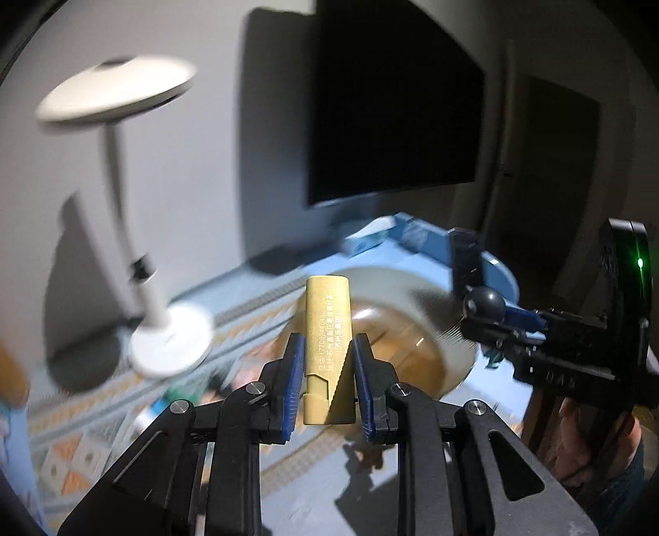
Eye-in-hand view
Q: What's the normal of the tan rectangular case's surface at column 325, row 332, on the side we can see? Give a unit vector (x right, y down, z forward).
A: x=0.06, y=-0.61, z=-0.79
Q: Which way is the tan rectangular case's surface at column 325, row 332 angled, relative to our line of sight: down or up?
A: up
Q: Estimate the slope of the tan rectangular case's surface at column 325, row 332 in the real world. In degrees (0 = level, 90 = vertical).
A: 19 degrees
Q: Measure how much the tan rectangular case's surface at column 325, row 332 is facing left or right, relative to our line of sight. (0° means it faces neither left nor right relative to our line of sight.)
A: 3 degrees right
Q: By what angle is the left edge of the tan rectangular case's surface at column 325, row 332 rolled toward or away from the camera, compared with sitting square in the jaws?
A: 2 degrees toward
